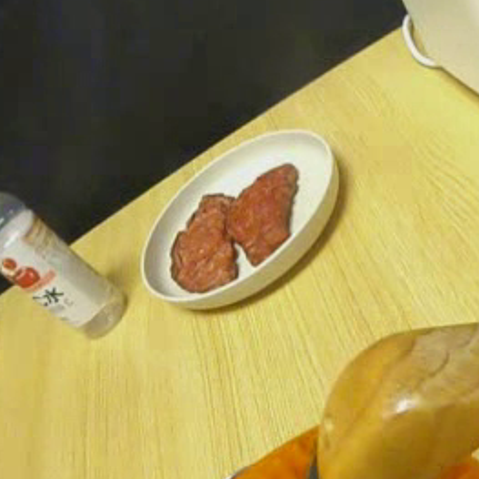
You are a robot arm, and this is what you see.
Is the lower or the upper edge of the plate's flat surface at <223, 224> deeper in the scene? upper
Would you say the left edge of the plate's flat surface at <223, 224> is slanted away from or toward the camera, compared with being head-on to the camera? away
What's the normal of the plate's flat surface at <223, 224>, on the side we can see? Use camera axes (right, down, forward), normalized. [-0.58, -0.60, -0.56]
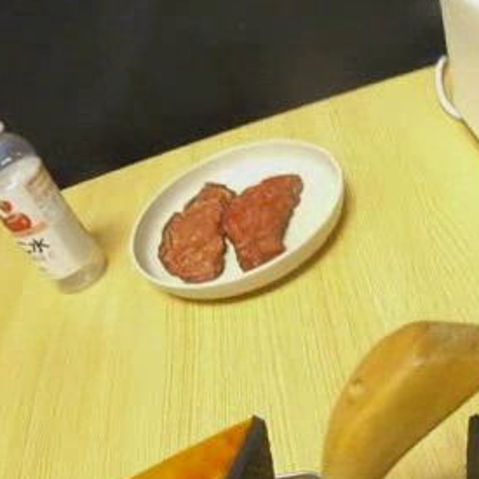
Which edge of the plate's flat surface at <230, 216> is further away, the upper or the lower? upper
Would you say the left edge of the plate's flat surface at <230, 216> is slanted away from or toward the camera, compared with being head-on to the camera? away
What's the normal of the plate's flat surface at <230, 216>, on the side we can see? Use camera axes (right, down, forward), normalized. [-0.35, -0.66, -0.66]
